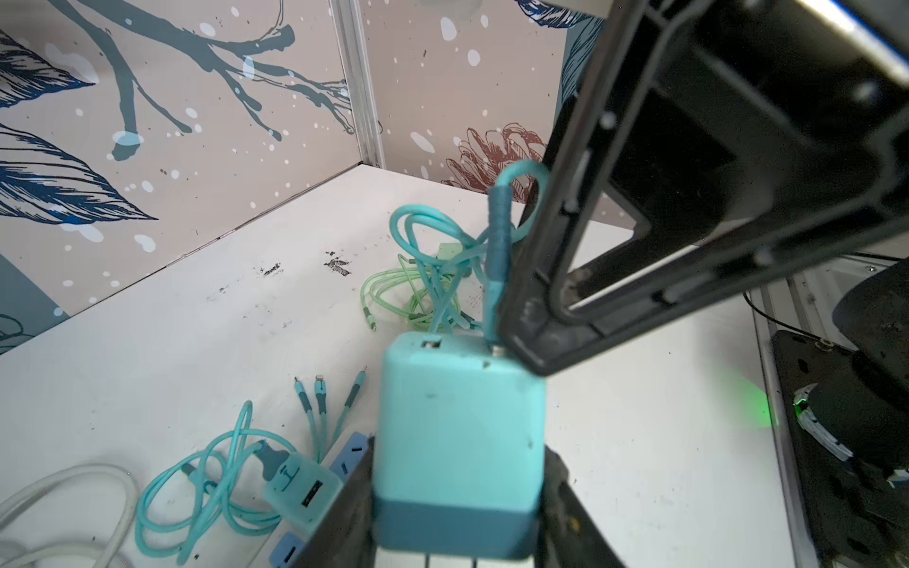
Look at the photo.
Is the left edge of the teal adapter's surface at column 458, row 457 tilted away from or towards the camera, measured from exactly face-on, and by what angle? 3° away
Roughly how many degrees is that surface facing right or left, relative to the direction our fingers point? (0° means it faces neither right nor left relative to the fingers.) 4° left
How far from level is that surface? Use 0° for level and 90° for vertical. 52°
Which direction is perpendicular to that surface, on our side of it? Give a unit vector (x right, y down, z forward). (-0.05, 0.05, -1.00)
